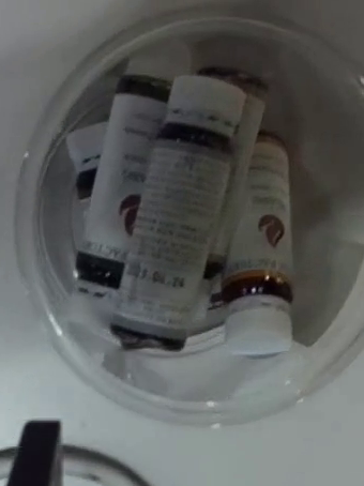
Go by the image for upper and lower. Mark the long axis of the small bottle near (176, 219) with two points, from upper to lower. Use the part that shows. (206, 76) and (147, 352)
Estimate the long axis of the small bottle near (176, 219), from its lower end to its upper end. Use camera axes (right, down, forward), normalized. [0.21, -0.98, 0.01]
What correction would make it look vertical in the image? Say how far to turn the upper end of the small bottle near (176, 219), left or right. turn it left by 12 deg
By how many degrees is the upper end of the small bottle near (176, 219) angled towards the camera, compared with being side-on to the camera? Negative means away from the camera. -2
